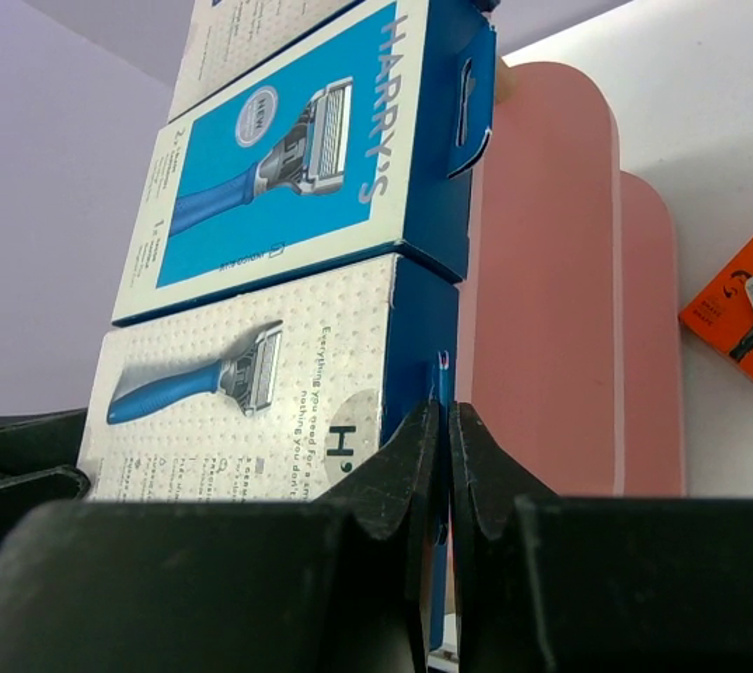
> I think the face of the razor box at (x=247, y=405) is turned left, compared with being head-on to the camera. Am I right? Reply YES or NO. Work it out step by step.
Normal (right, down, forward): (-0.67, -0.24, -0.70)
Result: YES
